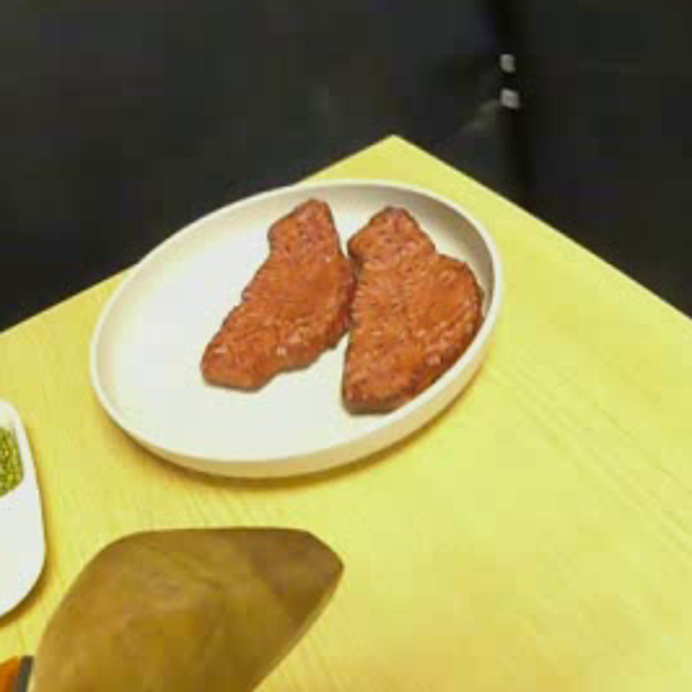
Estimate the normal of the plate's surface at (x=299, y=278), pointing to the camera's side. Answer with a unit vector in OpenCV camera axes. [-0.37, -0.60, -0.71]
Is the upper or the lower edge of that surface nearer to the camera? Lower.
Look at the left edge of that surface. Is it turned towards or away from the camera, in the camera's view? Away.
